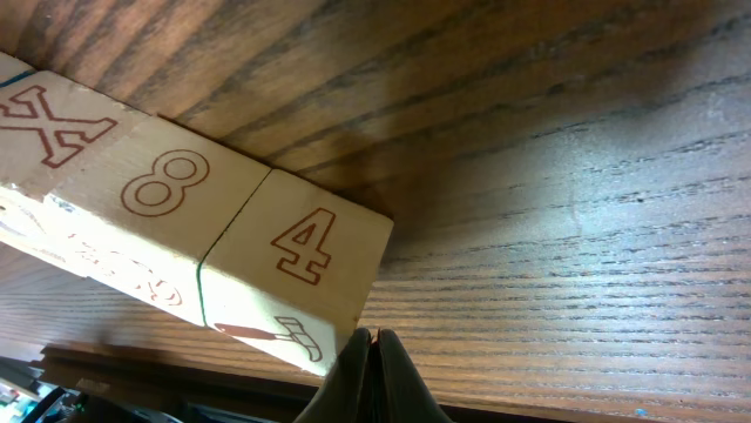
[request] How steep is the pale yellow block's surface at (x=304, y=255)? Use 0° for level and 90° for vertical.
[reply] 84 deg.
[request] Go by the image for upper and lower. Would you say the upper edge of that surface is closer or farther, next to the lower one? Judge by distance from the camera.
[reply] Farther.
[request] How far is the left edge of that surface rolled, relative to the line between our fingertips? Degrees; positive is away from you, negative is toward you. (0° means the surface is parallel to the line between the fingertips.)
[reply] -13
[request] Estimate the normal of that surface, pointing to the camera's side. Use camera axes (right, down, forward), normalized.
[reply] x=0.24, y=-0.53, z=-0.81
